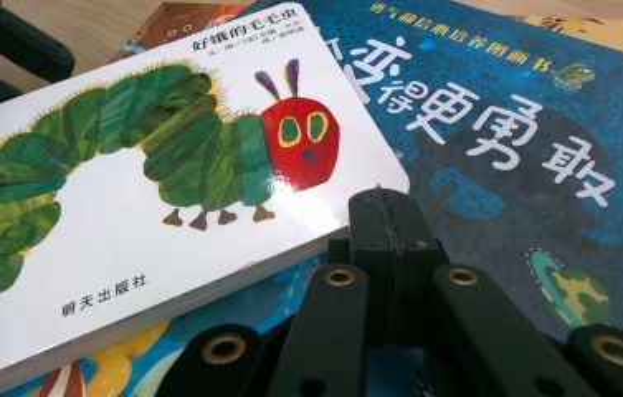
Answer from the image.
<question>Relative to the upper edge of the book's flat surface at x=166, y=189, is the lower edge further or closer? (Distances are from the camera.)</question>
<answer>closer</answer>
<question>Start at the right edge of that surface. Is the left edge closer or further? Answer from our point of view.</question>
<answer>further</answer>
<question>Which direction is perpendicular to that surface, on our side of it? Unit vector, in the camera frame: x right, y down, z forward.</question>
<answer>x=-0.21, y=-0.50, z=-0.84</answer>
